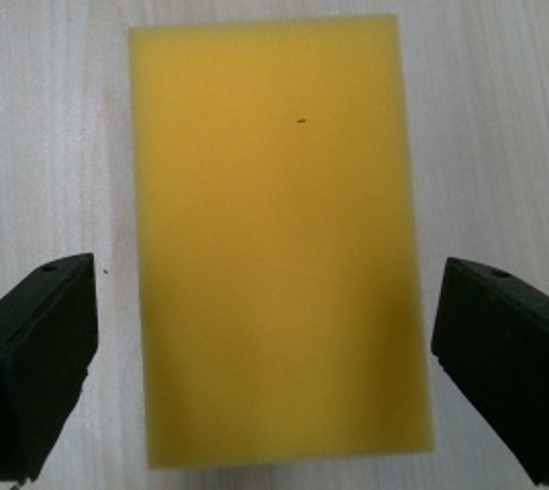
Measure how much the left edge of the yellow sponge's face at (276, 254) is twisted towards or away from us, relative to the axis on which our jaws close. 1° away
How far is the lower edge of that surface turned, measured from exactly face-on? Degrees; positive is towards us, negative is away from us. 2
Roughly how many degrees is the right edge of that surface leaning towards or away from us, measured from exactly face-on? 6° away
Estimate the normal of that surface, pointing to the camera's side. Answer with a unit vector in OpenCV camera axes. [0.10, -0.05, -0.99]
